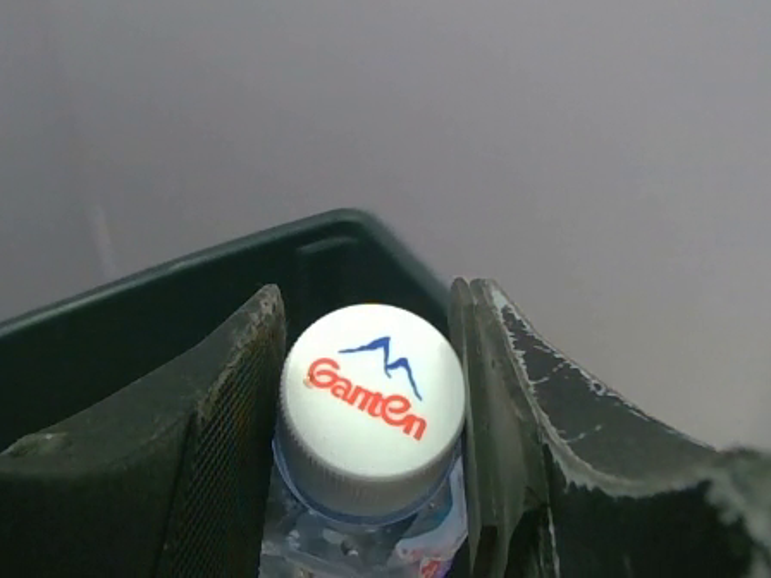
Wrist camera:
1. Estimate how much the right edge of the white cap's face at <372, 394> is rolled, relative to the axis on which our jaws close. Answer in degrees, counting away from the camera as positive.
11
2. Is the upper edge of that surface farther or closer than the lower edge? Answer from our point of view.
Farther.
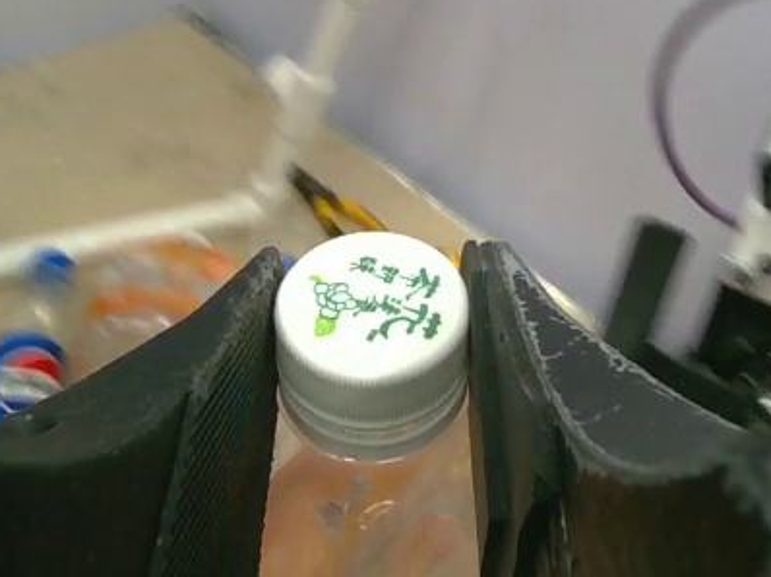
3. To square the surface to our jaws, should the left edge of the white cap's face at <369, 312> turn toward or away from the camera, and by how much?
Turn it toward the camera by 1 deg.
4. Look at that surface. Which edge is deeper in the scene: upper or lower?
Upper.
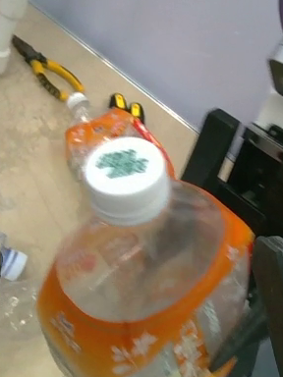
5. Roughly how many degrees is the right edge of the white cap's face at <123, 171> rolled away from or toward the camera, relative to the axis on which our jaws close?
Toward by 4 deg.
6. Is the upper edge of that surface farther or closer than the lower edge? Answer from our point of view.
Farther.
